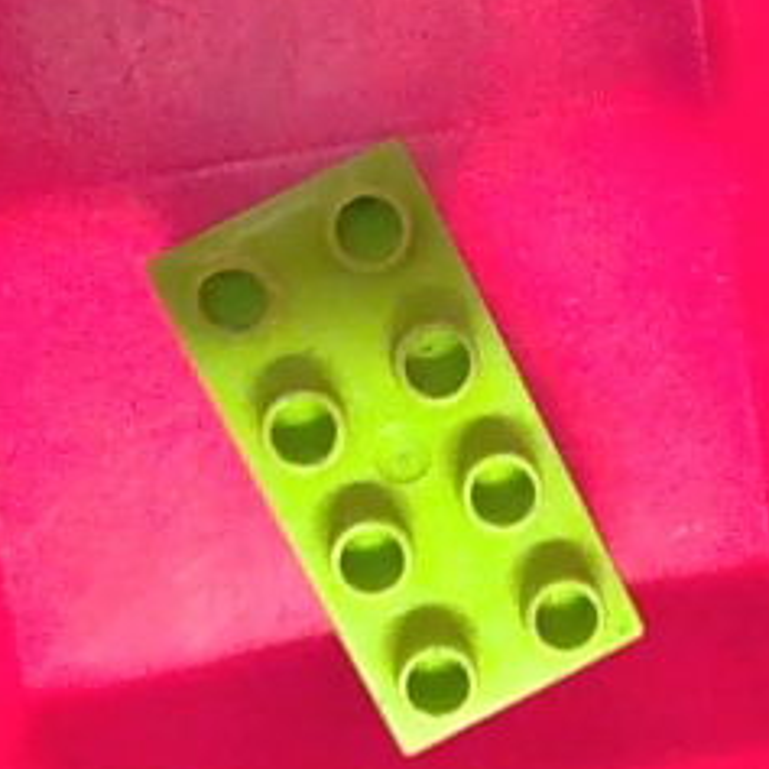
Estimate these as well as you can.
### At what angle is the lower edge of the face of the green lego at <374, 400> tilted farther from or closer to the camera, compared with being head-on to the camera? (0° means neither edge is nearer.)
Farther by 7°.

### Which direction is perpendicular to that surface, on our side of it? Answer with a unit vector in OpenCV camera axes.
[0.04, 0.11, -0.99]

